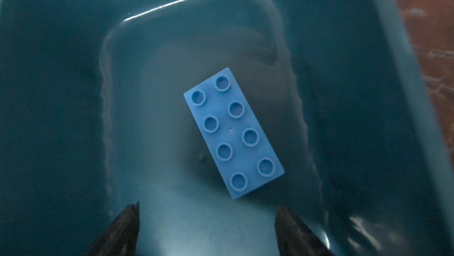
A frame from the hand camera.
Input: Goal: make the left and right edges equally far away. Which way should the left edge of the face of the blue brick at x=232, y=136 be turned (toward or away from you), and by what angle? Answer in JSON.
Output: {"turn": "toward", "degrees": 3}
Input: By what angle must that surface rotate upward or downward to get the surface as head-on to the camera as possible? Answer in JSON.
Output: {"turn": "up", "degrees": 2}
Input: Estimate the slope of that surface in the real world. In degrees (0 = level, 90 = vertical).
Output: 1 deg.
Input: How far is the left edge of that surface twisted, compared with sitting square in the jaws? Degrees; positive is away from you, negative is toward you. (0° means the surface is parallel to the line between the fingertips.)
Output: 12
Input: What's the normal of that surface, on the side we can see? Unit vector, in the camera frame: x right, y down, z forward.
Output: x=-0.08, y=0.00, z=-1.00
